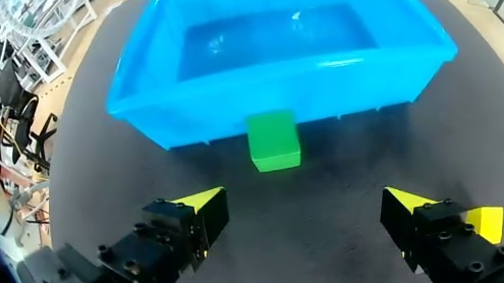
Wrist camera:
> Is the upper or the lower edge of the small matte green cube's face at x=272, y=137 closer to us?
Lower.
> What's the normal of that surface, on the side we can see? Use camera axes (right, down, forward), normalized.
x=-0.19, y=-0.34, z=-0.92
